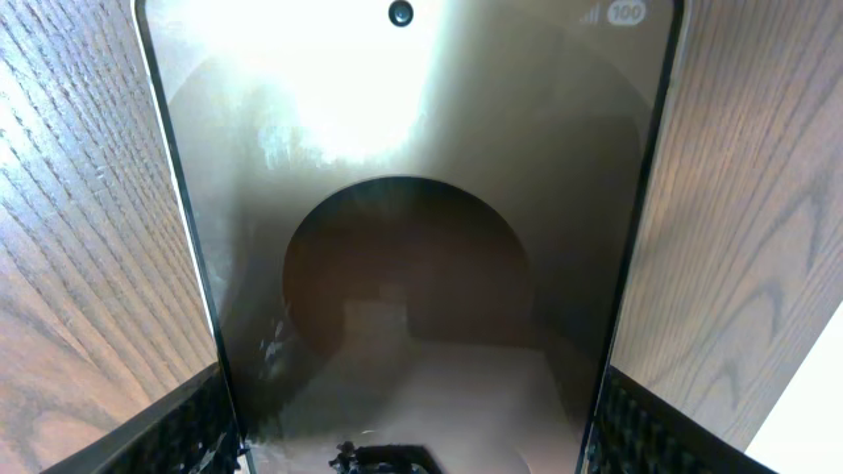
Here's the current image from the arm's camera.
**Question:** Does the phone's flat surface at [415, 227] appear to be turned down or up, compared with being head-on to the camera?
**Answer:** Down

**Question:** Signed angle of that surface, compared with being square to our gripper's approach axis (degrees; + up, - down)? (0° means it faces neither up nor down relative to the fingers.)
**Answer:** 4

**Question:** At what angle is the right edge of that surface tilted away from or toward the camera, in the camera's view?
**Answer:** Toward the camera by 2 degrees

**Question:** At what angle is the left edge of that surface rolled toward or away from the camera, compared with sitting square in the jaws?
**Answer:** Away from the camera by 1 degree

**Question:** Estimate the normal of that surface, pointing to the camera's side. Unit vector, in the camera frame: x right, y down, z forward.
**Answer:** (-0.02, 0.38, -0.93)

